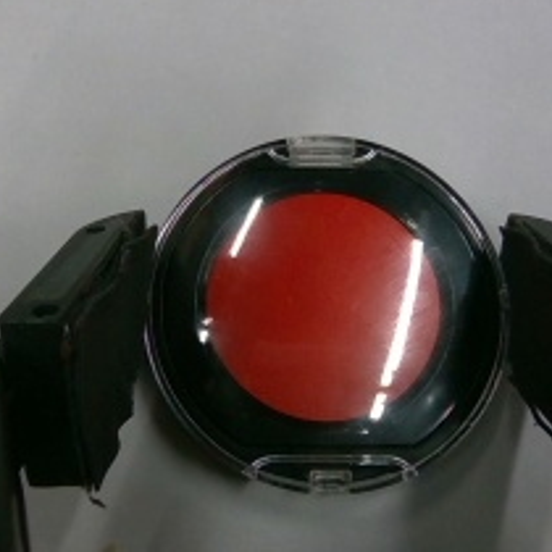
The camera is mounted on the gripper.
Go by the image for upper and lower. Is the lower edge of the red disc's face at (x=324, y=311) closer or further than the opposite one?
closer
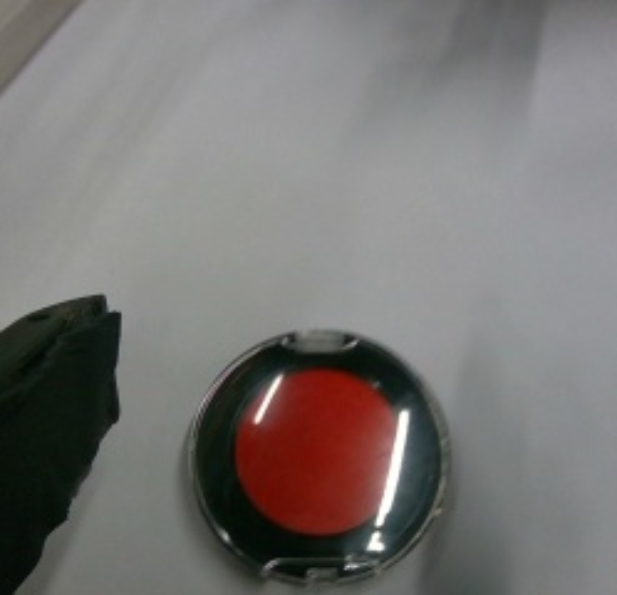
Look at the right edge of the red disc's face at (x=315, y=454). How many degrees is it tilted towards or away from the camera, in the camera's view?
away by 2°
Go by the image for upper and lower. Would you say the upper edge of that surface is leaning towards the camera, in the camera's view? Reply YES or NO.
NO
